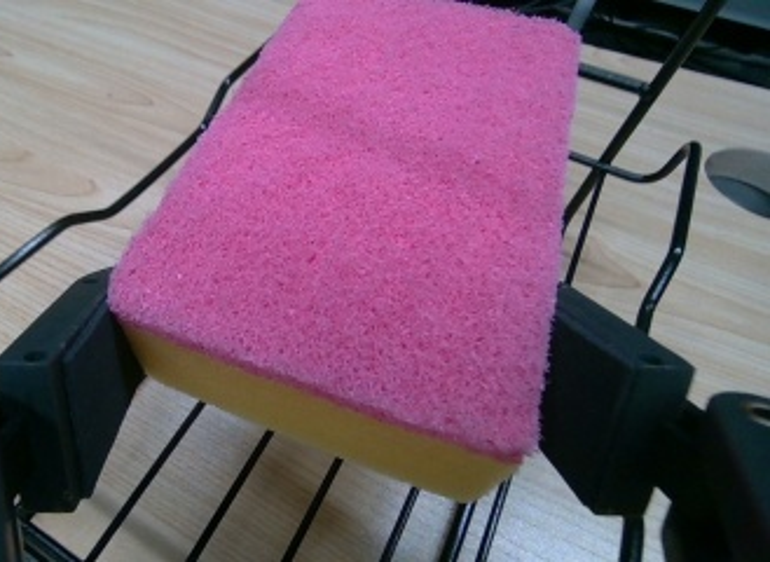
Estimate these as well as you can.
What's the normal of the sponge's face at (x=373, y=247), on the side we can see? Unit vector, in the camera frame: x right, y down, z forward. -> (0.15, -0.49, -0.86)
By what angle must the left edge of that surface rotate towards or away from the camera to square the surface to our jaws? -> turn it 2 degrees towards the camera
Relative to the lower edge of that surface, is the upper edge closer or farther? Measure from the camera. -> farther
